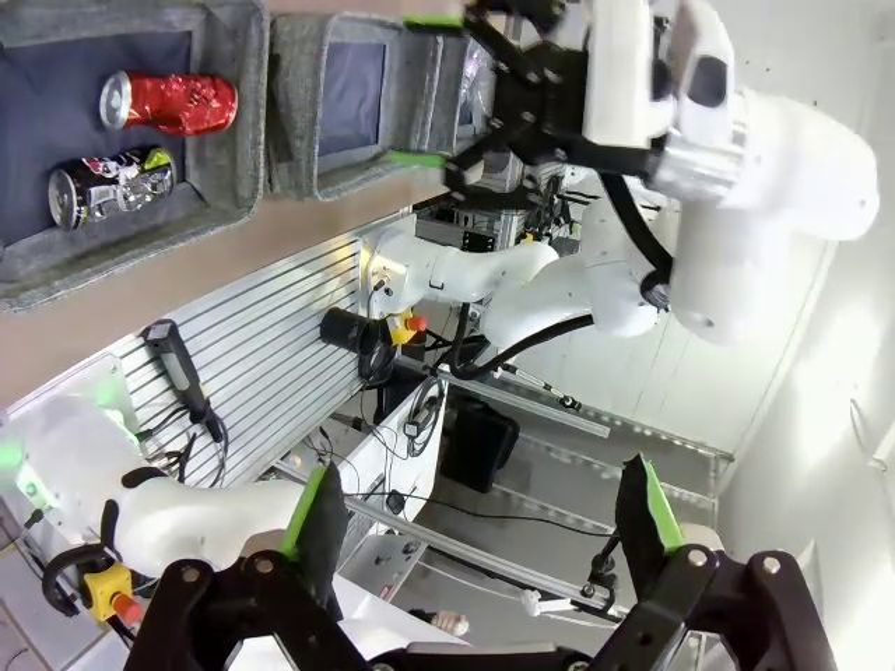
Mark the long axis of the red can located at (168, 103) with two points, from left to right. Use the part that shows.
(100, 101) and (237, 108)
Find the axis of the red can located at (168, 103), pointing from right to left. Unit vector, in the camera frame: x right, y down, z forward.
x=-0.47, y=0.24, z=-0.85
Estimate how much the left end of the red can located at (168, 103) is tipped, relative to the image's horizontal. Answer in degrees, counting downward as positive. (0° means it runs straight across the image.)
-3
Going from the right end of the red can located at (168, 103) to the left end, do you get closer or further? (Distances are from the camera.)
closer
